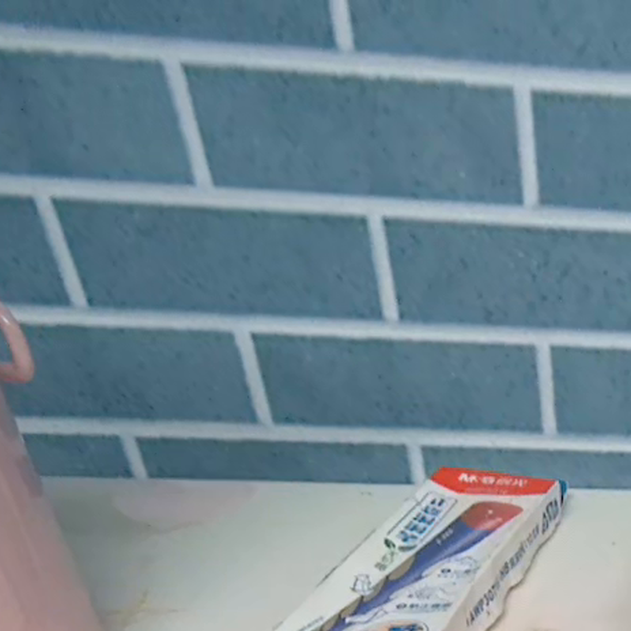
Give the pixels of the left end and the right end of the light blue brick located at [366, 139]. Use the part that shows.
[200, 133] and [517, 146]
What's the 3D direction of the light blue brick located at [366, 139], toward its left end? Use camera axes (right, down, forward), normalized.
x=-0.95, y=0.08, z=0.29
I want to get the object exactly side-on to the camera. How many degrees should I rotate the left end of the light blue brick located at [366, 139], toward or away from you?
Turn it 13° toward me.
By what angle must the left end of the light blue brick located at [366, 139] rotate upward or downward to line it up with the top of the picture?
Turn it 2° downward.
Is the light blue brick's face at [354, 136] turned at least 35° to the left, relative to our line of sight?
No.
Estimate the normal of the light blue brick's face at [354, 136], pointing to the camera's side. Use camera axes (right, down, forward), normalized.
x=-0.27, y=0.21, z=-0.94
